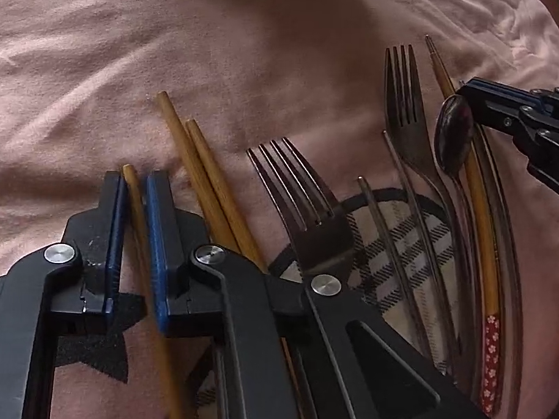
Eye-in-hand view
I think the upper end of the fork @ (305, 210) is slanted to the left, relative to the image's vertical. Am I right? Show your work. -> Ends: upper (264, 139); lower (344, 281)
Result: Yes
